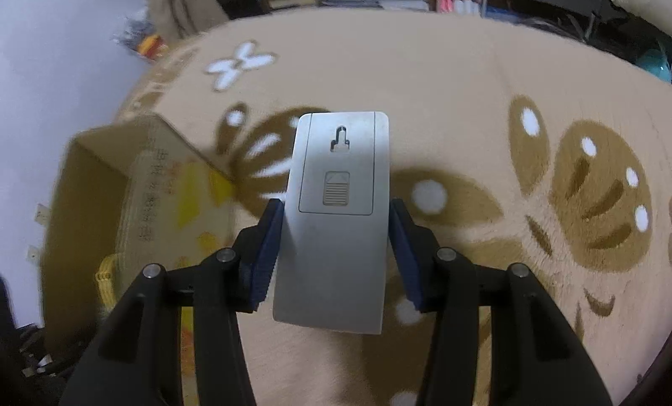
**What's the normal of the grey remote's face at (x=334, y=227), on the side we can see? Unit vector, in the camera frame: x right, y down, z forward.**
[-0.13, -0.20, -0.97]

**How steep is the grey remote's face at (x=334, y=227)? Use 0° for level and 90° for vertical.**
9°.

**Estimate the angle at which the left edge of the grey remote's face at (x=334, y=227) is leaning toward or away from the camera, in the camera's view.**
8° away.

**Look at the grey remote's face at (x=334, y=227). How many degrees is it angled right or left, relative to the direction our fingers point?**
10° left.

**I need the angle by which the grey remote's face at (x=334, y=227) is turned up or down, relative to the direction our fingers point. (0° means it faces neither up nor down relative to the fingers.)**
41° up.

